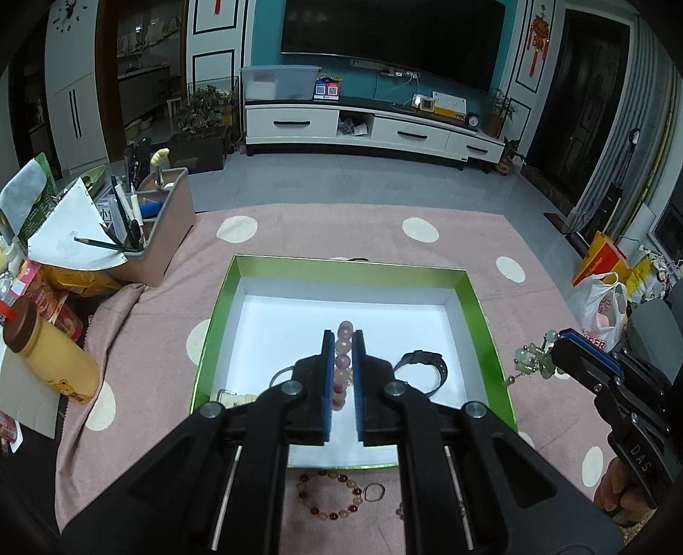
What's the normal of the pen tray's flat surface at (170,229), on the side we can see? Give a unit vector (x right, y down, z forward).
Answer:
[0.99, 0.10, 0.12]
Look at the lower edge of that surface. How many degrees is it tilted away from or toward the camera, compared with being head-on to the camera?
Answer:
away by 8°
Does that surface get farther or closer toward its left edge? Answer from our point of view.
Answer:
closer
